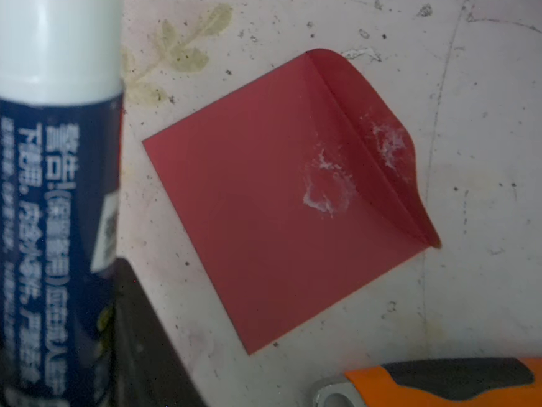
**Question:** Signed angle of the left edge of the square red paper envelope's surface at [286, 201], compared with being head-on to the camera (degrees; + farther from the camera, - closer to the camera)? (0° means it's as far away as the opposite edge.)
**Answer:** -26

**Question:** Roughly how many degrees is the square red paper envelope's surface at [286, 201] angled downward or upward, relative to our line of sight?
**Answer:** down by 1 deg

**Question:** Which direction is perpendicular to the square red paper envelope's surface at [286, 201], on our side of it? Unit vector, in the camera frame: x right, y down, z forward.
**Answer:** x=0.41, y=0.03, z=-0.91

